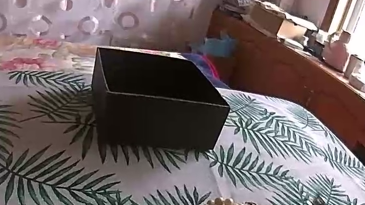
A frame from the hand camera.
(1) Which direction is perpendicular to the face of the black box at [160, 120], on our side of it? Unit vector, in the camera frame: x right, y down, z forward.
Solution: x=0.28, y=0.48, z=-0.83
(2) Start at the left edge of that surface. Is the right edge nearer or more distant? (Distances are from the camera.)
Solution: More distant.
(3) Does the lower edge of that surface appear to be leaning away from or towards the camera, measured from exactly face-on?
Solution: Away.
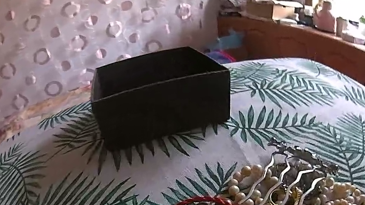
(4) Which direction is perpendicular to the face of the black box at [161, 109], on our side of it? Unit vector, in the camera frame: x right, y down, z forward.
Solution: x=0.28, y=0.40, z=-0.87
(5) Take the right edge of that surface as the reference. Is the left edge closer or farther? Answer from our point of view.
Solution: Closer.
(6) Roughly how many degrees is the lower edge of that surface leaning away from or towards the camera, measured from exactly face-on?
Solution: 25° away.
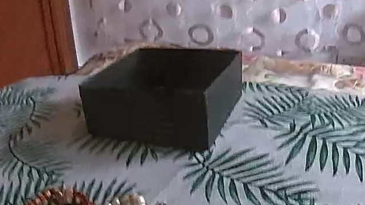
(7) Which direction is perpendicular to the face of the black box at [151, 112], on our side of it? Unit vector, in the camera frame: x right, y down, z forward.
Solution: x=-0.37, y=0.40, z=-0.84
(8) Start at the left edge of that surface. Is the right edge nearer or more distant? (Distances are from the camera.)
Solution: Nearer.
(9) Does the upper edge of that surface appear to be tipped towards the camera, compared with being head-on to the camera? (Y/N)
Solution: Y
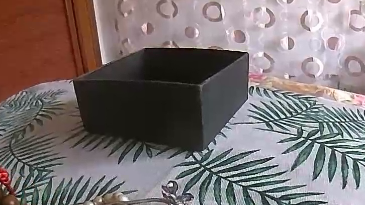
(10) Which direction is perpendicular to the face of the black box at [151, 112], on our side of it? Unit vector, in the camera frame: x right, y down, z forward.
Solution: x=-0.45, y=0.35, z=-0.82
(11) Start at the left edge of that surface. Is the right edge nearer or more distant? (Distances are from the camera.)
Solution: Nearer.
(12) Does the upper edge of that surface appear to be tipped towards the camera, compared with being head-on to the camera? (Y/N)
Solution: Y
